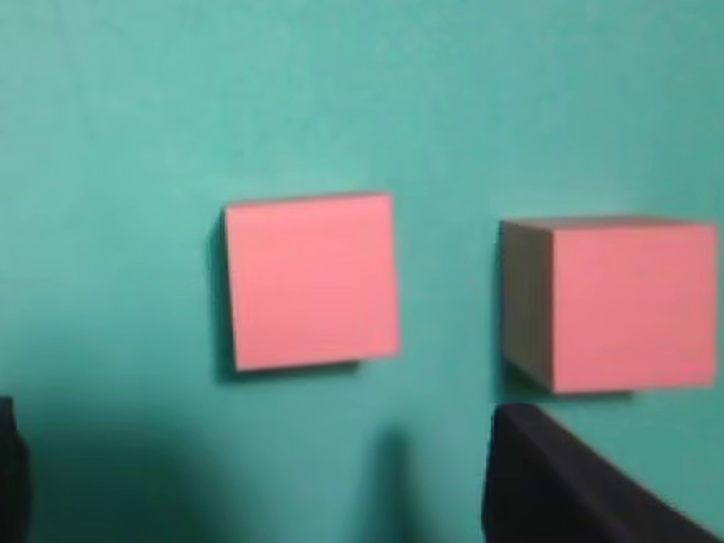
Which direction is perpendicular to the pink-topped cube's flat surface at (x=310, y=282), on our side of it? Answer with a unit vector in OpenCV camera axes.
[0.14, 0.12, -0.98]

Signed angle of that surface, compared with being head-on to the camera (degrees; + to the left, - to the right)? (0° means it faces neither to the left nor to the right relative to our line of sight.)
-4

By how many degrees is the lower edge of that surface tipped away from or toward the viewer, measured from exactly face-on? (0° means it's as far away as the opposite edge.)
away from the viewer by 8 deg

